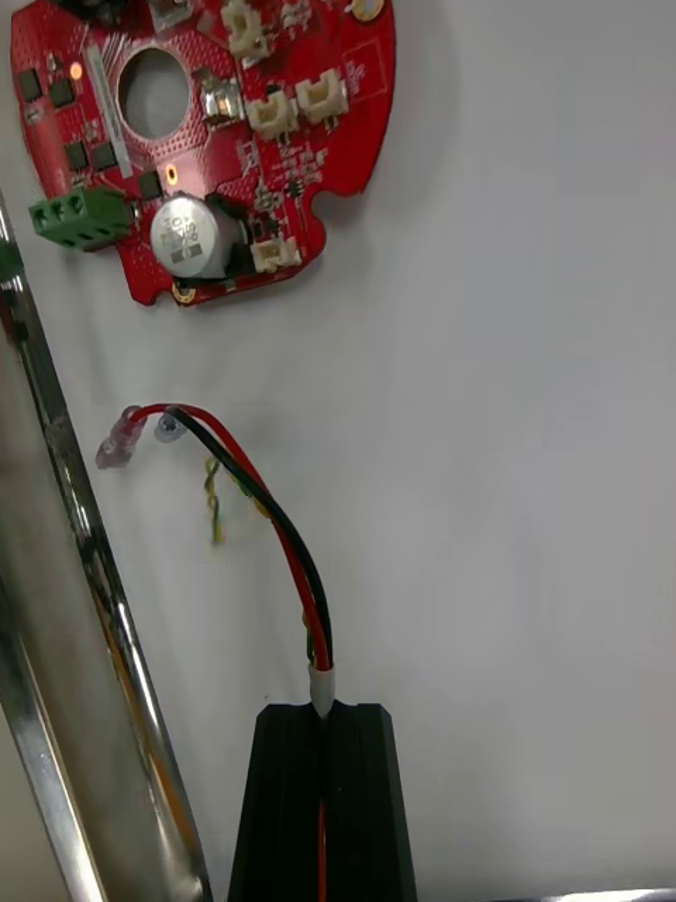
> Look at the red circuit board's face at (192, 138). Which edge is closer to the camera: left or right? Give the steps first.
Normal (right, down, forward): x=-0.25, y=0.26, z=-0.93
Result: Right.
